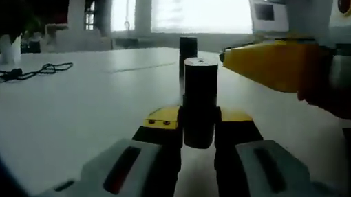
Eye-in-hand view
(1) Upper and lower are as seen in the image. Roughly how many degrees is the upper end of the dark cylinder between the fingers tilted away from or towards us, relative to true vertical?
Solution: 5 degrees away from us.
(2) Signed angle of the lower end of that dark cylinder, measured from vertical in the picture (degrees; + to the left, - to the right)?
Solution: 4
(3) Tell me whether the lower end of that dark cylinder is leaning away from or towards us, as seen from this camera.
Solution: Away from us.
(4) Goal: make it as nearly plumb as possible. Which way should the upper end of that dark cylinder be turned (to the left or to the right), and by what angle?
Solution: Turn it 2 degrees to the left.
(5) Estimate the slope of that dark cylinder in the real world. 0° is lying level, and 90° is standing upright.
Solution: 85 degrees.
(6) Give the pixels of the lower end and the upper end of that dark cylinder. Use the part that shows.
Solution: [197, 148] and [203, 58]
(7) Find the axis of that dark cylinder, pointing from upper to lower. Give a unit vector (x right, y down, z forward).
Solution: (-0.04, 0.94, 0.34)
